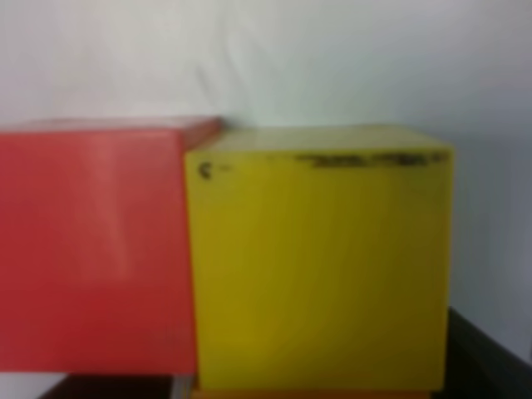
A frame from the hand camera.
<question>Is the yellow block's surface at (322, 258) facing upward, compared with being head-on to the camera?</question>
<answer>No</answer>
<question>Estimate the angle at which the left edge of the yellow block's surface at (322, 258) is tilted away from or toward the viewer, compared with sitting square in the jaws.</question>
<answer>Away from the viewer by 3 degrees</answer>
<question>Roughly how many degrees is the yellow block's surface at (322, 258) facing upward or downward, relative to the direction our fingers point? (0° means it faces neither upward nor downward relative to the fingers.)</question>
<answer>Upward by 10 degrees</answer>
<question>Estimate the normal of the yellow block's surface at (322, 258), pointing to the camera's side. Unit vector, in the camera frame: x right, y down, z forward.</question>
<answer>[-0.03, 0.21, -0.98]</answer>
